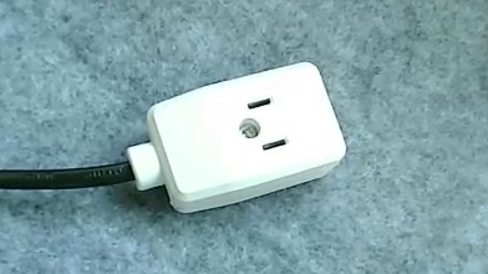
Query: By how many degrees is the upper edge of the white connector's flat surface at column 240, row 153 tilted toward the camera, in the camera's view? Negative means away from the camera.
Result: -20
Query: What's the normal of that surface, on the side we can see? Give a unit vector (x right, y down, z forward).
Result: [0.11, -0.37, -0.92]
